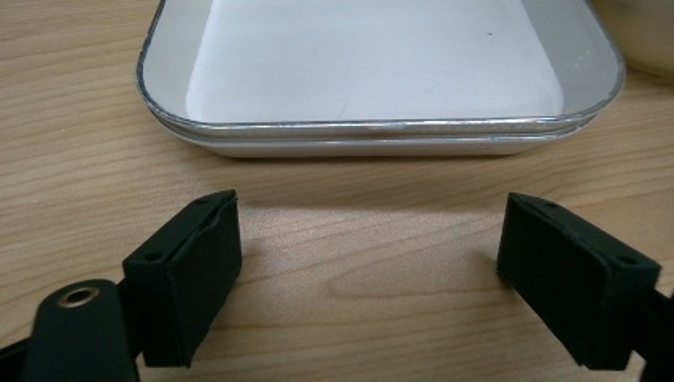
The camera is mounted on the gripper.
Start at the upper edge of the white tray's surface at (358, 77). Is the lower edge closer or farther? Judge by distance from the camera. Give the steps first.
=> Normal (right, down, forward): (-0.01, -0.49, -0.87)
Result: Closer
